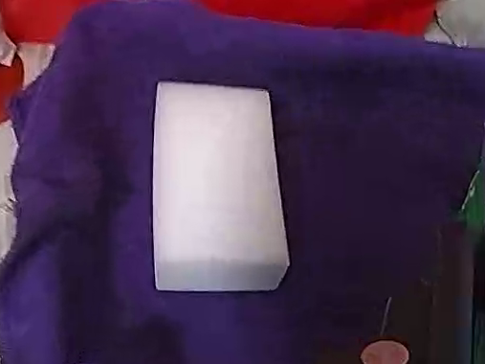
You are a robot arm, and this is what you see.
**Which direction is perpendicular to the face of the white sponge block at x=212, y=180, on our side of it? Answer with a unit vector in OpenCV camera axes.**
(0.16, -0.47, -0.86)

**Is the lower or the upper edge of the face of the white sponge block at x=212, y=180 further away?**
The upper edge.

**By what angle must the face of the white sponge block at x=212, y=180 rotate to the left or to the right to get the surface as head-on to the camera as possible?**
Turn it to the left by 8 deg.

